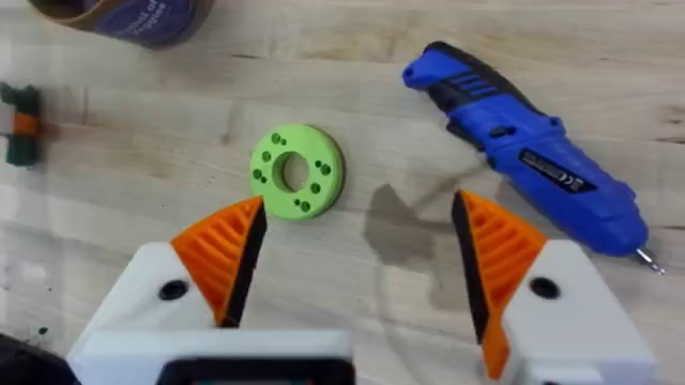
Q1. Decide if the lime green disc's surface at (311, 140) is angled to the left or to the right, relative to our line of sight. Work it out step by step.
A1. Normal (right, down, forward): [-0.34, 0.00, -0.94]
Result: To the left.

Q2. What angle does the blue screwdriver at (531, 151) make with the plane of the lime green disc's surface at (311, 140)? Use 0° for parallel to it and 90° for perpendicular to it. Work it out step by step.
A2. Ends: right (662, 274); left (422, 49)
Axis, left to right (right, down, forward): [0.65, 0.73, -0.22]
Other normal: [-0.34, 0.00, -0.94]
Result: 0°.

